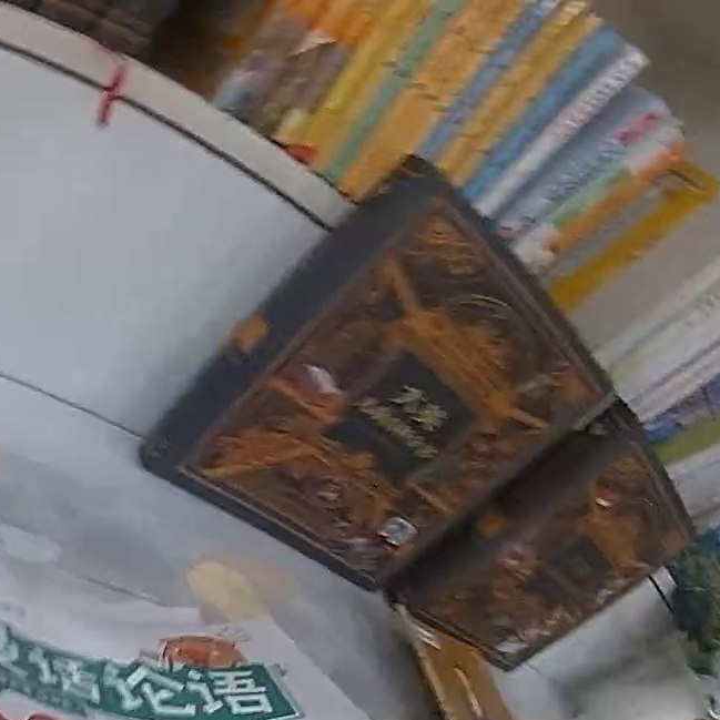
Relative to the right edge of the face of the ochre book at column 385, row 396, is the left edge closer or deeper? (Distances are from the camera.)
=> closer
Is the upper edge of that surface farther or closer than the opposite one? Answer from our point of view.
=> closer
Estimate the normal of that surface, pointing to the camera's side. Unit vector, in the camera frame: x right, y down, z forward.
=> x=0.32, y=0.46, z=-0.83
